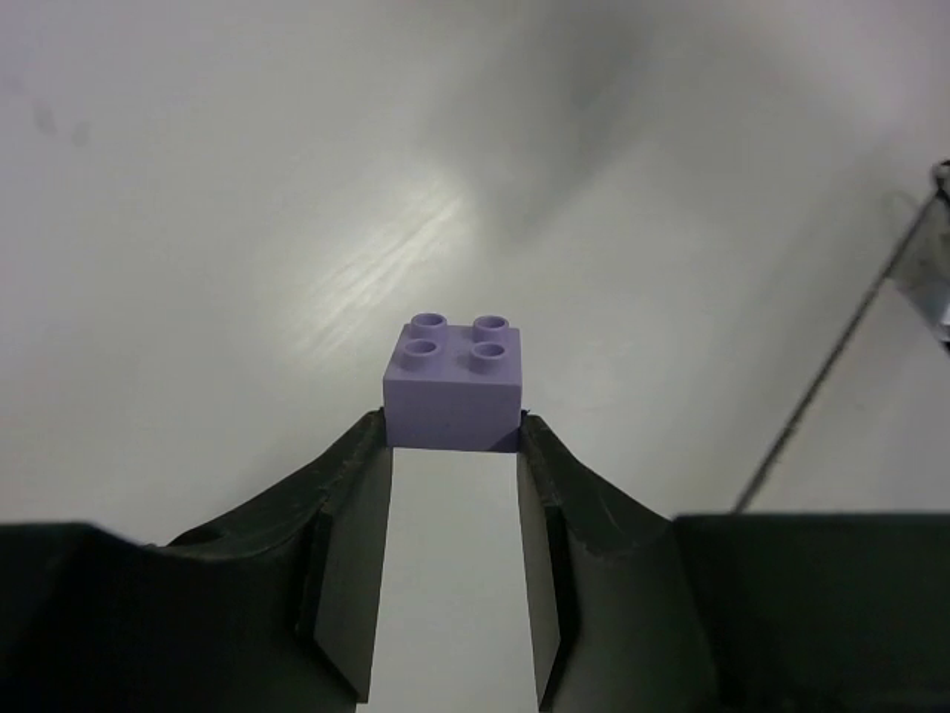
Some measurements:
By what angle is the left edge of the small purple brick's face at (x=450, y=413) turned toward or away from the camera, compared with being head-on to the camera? Away by 3°.
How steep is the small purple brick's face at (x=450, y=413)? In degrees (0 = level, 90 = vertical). 43°.
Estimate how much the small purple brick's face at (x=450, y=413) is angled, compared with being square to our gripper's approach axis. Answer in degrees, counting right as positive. -1
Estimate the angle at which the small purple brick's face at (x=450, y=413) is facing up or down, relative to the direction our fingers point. Up by 18°.
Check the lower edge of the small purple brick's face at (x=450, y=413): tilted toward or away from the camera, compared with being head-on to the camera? Away.
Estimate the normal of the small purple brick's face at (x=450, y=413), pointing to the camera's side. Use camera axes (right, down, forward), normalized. (-0.01, 0.53, -0.85)
